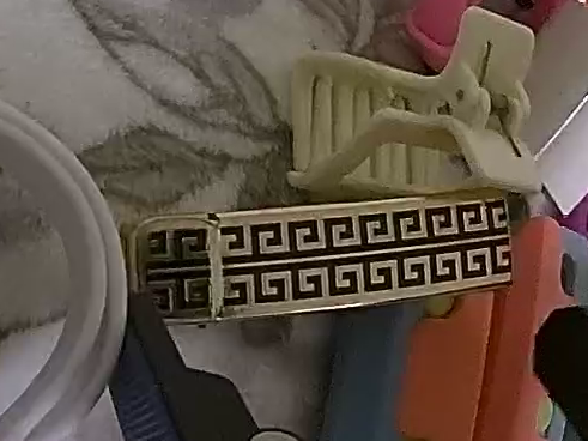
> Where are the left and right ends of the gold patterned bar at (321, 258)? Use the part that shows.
(128, 276) and (511, 233)
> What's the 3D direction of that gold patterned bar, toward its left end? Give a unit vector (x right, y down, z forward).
(-0.97, 0.08, -0.24)
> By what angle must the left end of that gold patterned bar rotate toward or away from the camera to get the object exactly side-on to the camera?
Turn it away from the camera by 17 deg.
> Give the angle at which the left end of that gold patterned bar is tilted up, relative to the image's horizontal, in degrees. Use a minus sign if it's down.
-6
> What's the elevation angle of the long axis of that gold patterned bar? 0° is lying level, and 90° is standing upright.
21 deg.
